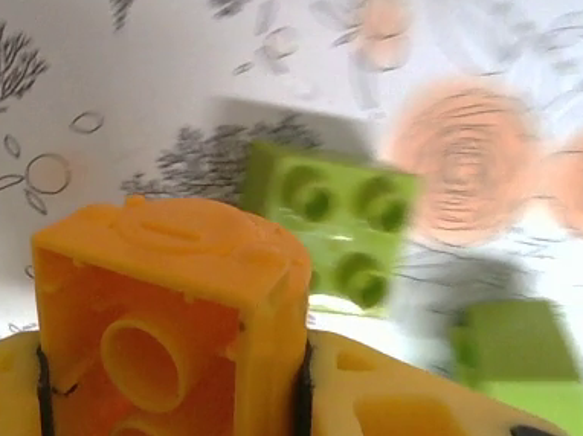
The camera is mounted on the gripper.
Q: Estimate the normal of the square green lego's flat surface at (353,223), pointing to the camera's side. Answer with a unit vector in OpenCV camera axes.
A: (0.32, 0.25, -0.91)
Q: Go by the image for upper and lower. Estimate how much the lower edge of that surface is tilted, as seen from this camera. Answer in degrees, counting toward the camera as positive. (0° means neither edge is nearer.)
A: -16
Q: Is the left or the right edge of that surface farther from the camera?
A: The right edge
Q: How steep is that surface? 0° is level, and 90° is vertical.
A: 4 deg
